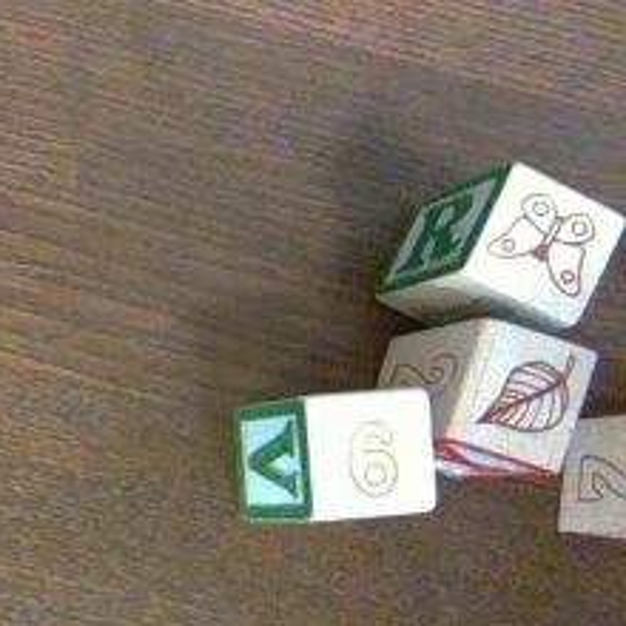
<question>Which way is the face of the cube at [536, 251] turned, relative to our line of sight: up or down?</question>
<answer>Up</answer>
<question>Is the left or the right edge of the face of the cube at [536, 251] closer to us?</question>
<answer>Left</answer>
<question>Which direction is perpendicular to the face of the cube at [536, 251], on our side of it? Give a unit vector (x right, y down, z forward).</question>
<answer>[0.55, -0.18, -0.82]</answer>
